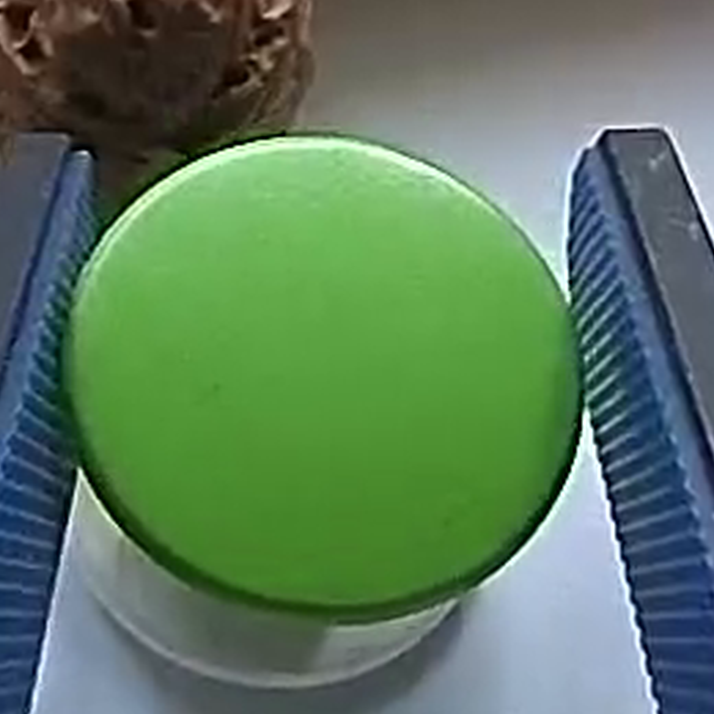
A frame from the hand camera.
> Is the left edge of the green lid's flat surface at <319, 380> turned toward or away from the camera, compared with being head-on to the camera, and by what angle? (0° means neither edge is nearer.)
toward by 5°
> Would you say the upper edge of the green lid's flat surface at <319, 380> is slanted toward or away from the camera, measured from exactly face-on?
away
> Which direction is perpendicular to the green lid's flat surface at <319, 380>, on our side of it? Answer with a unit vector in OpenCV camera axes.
[0.11, -0.28, -0.95]
